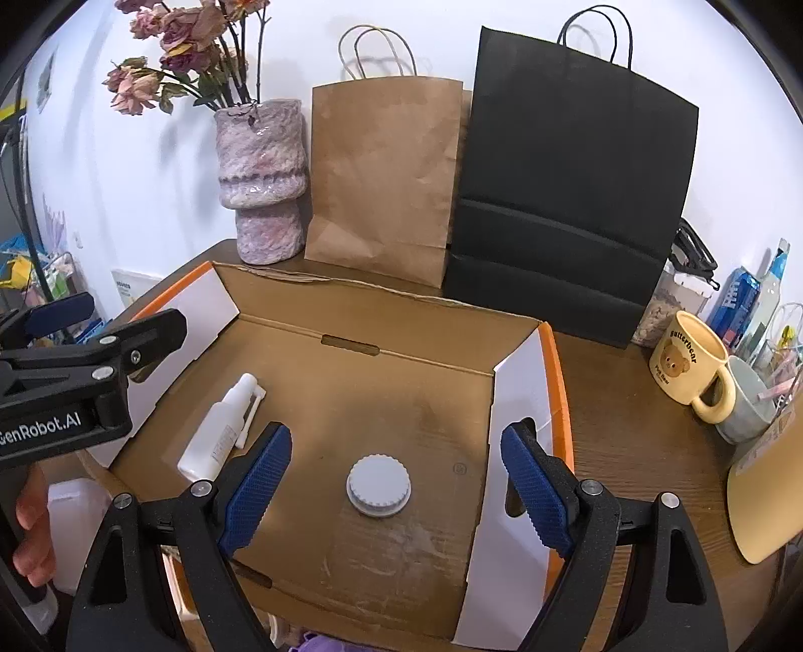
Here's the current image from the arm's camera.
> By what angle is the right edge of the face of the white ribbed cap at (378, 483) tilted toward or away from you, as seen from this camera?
1° away from me.
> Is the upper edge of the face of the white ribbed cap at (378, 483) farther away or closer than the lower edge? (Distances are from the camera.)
Farther away.
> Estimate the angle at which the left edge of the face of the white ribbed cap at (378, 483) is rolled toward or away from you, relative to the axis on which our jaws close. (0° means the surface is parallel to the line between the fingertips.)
3° toward me.
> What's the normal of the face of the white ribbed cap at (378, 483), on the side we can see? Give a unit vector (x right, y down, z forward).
[0.07, -0.75, -0.66]
